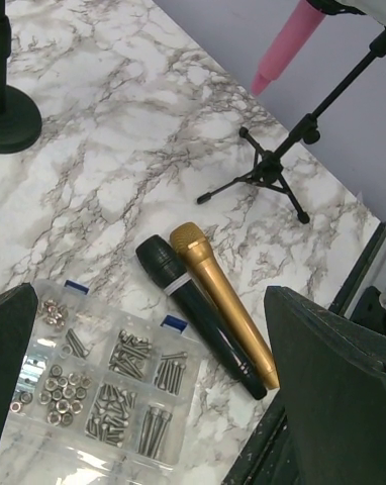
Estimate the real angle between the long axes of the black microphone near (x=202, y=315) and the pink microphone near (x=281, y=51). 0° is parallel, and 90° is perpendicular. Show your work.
Ends: lower (x=263, y=396); upper (x=145, y=240)
Axis, upper to lower (right, down, forward): [0.60, 0.80, -0.02]
Other ends: upper (x=314, y=6); lower (x=252, y=92)
Other axis, lower to upper: [0.35, -0.34, -0.87]
Result: 88°
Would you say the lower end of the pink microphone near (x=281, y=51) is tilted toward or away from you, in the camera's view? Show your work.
Ends: lower (x=252, y=92); upper (x=314, y=6)
Axis, upper to lower (right, down, forward): [-0.35, 0.34, 0.87]
Result: Away
